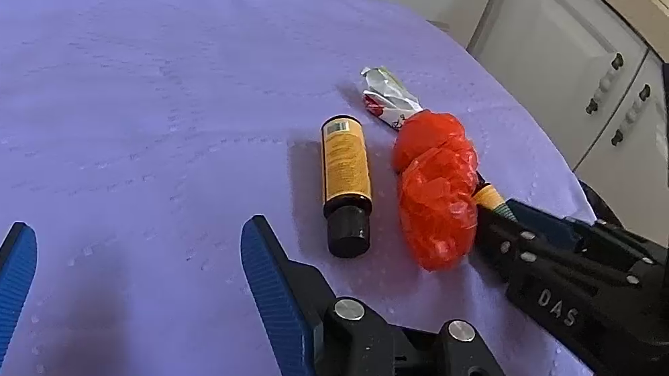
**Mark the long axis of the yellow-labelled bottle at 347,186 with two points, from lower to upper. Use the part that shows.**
348,258 and 342,115

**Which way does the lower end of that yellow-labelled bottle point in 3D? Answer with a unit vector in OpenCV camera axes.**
(0.03, 0.83, -0.56)

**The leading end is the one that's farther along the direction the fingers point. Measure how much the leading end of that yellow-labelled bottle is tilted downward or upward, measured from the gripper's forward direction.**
35° up

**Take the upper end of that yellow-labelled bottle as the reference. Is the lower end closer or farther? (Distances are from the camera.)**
closer

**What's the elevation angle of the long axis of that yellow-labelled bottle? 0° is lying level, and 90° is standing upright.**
6°

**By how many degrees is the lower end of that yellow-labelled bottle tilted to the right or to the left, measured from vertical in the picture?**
2° right

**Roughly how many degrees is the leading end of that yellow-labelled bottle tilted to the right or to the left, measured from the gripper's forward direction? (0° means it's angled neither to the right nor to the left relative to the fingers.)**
18° right

